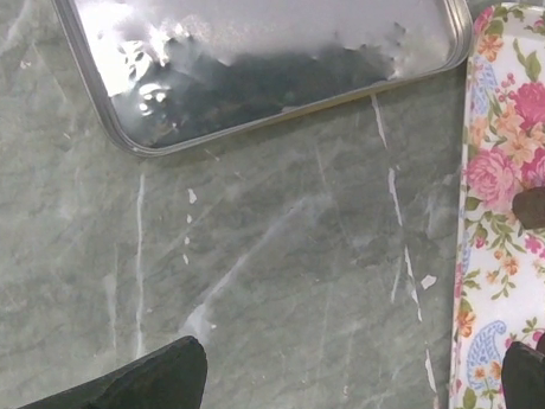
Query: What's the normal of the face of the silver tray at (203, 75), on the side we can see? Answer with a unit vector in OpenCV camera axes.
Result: [0.05, -0.17, -0.98]
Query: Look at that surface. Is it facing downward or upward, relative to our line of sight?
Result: up
